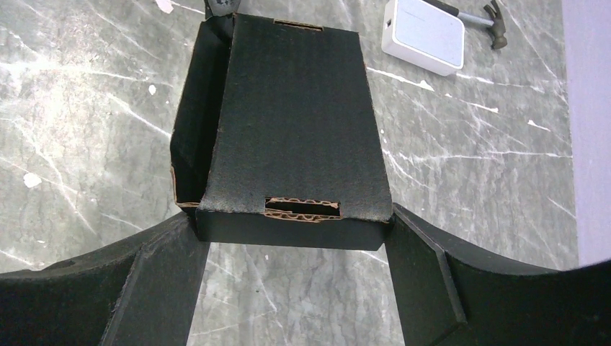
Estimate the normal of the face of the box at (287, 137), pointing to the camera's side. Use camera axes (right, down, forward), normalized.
[0.18, -0.55, -0.82]

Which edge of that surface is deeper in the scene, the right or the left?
Right

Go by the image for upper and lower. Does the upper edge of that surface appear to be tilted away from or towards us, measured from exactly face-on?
Away

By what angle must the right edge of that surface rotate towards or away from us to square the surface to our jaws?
Turn it towards us by 12°

